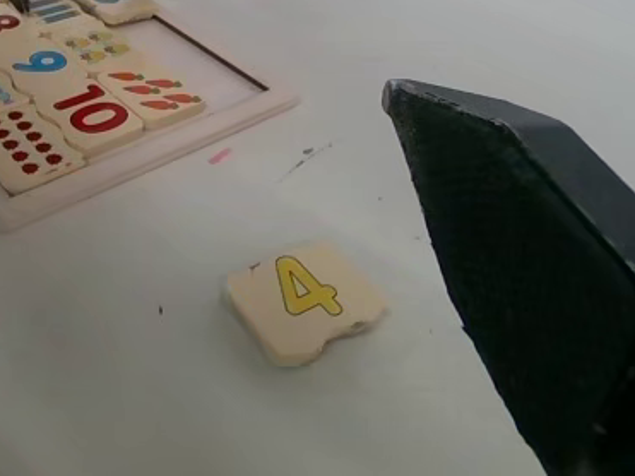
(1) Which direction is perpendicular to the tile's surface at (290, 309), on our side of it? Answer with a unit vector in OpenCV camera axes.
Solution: (0.20, -0.69, -0.70)
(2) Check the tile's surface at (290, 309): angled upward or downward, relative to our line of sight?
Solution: up
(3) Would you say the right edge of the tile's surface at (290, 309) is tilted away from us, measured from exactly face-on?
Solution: yes
